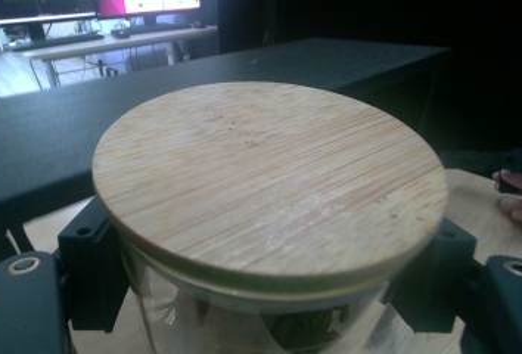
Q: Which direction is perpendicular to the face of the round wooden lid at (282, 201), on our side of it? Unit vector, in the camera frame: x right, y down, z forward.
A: x=0.09, y=-0.78, z=-0.62
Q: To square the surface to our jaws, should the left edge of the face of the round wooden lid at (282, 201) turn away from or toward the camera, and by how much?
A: 0 deg
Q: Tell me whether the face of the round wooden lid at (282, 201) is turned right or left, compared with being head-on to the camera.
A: right
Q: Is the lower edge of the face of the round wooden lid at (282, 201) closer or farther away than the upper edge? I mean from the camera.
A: closer
